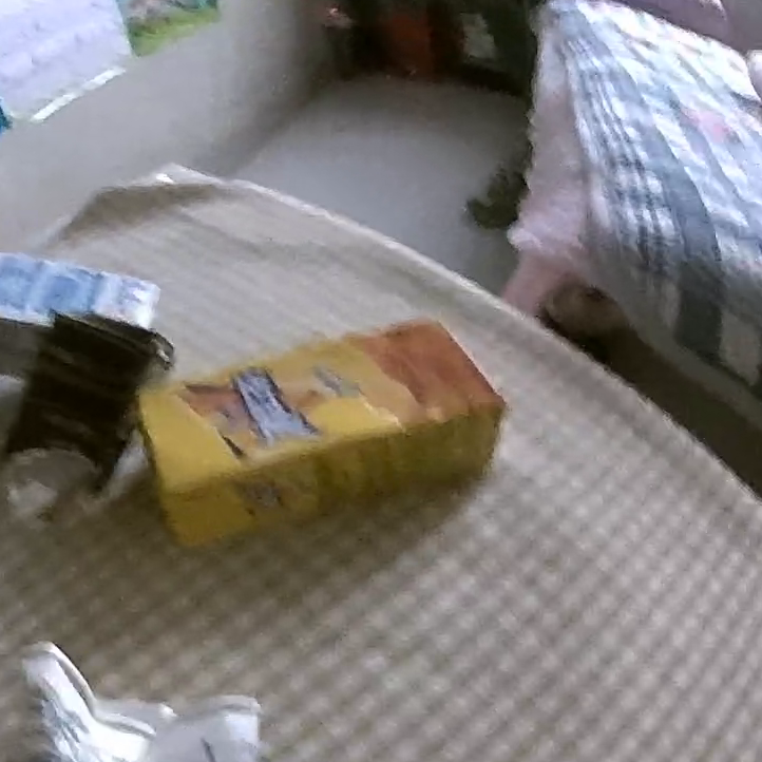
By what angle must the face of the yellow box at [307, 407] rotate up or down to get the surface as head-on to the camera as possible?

Turn it 46° down.

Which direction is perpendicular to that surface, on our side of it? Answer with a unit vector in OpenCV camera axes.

[0.04, -0.75, -0.66]

